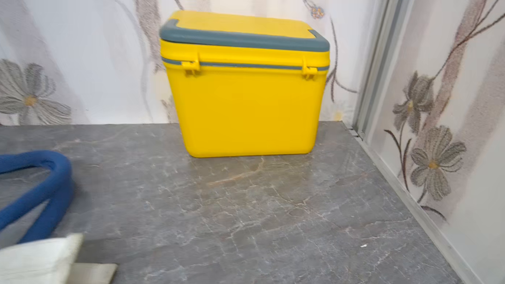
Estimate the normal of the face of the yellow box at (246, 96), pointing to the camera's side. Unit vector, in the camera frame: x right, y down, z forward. [0.09, 0.51, -0.86]
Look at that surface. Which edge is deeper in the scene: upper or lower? Lower
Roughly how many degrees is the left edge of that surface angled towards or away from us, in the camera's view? Towards by 4°
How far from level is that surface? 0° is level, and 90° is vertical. 89°
